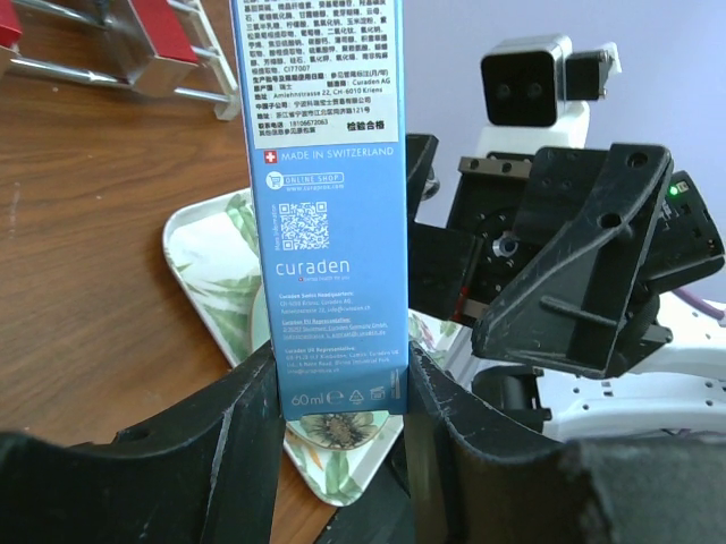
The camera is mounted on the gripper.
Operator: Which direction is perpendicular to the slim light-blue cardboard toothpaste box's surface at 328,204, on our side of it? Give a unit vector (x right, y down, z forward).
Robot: [0.00, 0.27, -0.96]
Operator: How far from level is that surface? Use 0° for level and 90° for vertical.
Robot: 64°
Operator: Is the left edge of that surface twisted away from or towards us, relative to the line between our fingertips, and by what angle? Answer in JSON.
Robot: {"direction": "none", "degrees": 0}
